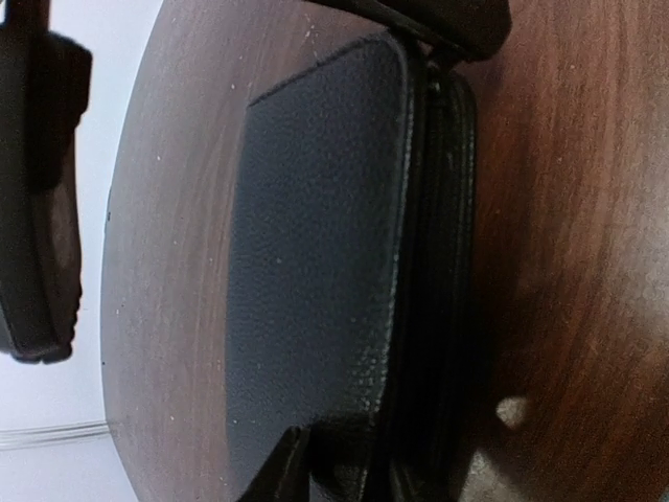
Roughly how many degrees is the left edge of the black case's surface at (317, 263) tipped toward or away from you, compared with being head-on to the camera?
Away by 53 degrees
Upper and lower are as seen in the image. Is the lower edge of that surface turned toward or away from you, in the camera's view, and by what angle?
Toward by 2 degrees
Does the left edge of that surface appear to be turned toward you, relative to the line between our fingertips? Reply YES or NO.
NO
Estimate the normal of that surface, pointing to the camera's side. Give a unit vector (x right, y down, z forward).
x=-0.76, y=-0.04, z=-0.65
